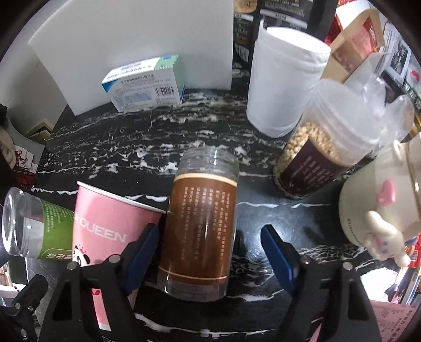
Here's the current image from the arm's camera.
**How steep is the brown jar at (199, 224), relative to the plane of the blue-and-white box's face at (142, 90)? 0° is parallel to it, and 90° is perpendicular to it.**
83°.

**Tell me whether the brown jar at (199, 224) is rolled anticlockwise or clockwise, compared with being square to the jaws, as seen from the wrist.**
Clockwise.

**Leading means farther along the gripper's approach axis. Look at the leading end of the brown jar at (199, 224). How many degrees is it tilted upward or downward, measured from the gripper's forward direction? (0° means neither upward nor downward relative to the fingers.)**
57° up.

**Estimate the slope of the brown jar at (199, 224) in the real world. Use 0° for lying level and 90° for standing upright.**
2°.

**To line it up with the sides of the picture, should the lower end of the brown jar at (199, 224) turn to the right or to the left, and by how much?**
Turn it 8° right.

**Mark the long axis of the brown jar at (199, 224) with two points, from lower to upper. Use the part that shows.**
(189, 301) and (211, 147)

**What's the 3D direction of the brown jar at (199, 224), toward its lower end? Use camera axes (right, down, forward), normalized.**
x=-0.13, y=0.92, z=-0.37

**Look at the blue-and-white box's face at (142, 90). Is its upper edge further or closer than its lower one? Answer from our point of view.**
Closer.

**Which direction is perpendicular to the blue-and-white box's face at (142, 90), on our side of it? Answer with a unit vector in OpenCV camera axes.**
x=-0.04, y=0.90, z=-0.44

